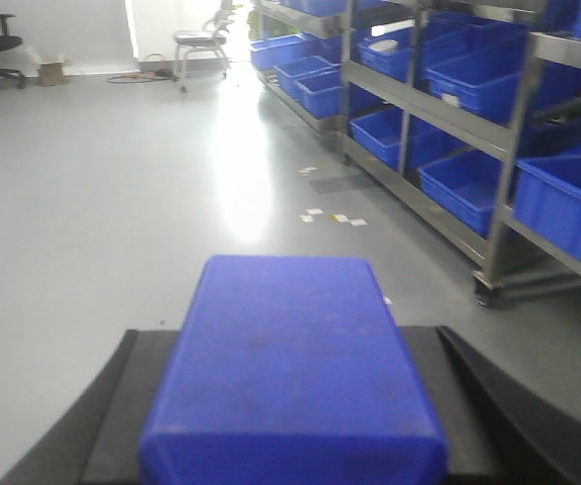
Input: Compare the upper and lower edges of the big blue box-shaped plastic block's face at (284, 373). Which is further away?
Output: upper
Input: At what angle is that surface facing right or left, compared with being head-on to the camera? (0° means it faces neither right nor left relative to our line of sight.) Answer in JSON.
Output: {"direction": "left", "degrees": 1}
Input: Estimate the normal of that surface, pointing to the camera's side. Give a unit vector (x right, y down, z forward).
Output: [-0.01, -0.88, -0.47]
